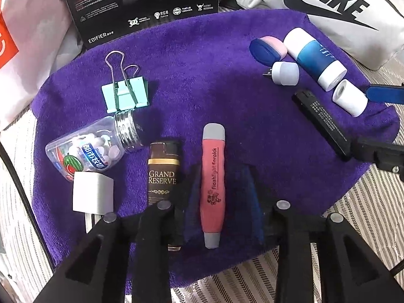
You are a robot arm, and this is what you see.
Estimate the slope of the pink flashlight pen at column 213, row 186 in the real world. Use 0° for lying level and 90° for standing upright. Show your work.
Ends: lower column 211, row 248; upper column 215, row 123
Axis, upper to lower (right, down, forward): x=-0.06, y=0.95, z=-0.30
Up: x=-0.04, y=-0.33, z=-0.94
Result: 2 deg.

